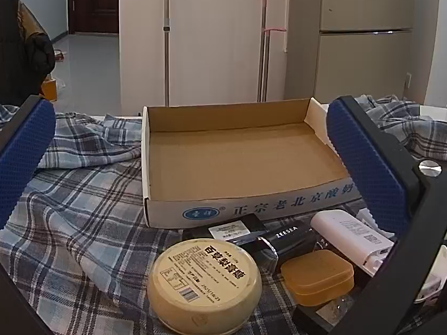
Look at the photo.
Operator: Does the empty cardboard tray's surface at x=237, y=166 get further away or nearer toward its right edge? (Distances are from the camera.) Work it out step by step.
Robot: Normal (right, down, forward): (0.08, -0.79, -0.61)
Result: Further away.
